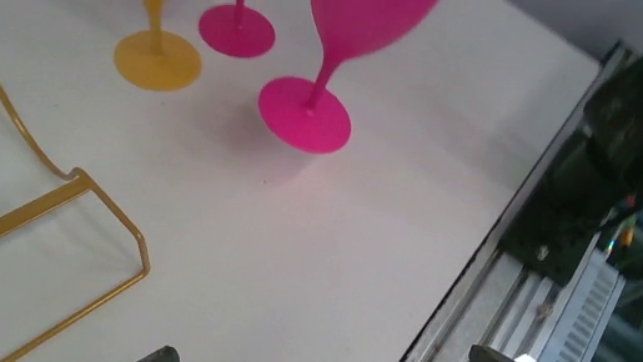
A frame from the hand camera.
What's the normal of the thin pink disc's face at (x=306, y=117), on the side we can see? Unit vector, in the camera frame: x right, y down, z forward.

[0.35, -0.58, -0.73]

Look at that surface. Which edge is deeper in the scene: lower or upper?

the upper edge

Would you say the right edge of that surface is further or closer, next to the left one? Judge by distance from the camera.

further

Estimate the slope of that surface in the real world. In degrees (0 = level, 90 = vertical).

8°

